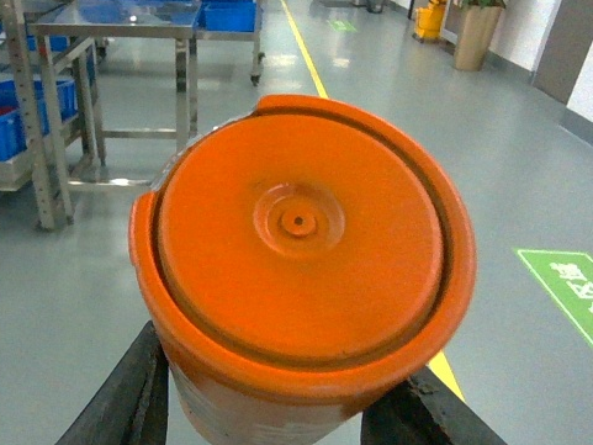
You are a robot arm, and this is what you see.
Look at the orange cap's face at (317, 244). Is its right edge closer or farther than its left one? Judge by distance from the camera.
farther
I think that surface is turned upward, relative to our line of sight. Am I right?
yep
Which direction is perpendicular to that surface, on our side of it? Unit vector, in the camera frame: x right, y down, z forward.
[0.18, -0.31, -0.93]
